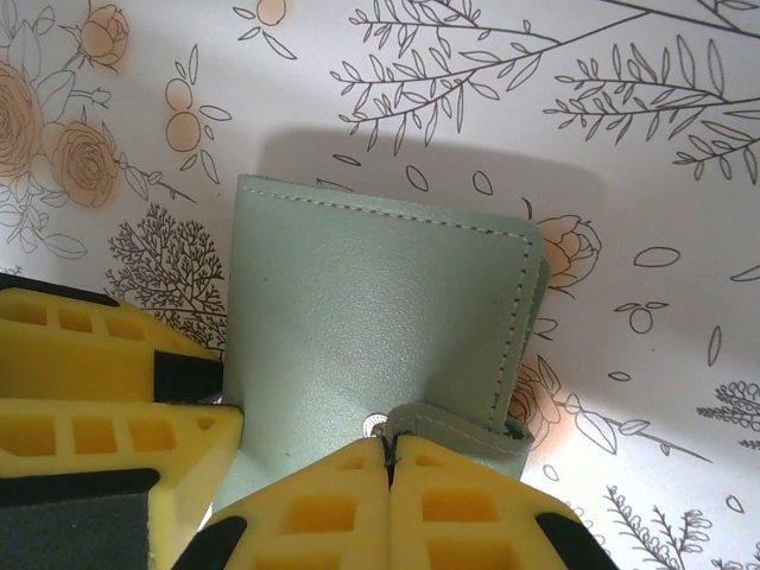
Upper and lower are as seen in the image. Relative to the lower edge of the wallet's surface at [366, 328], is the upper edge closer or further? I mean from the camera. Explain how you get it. Normal (right, down, forward): (-0.40, 0.14, -0.91)
Result: closer
